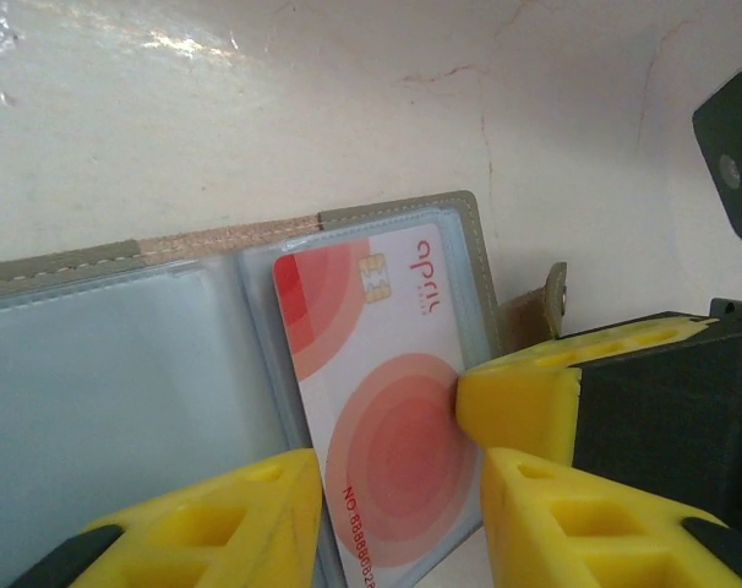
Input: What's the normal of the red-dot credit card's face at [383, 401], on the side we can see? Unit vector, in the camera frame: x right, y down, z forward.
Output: (0.63, -0.04, -0.77)
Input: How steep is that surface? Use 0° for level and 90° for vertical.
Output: 2 degrees
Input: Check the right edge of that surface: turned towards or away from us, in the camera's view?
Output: Away from us
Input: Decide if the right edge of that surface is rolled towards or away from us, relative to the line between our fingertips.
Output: Away from us
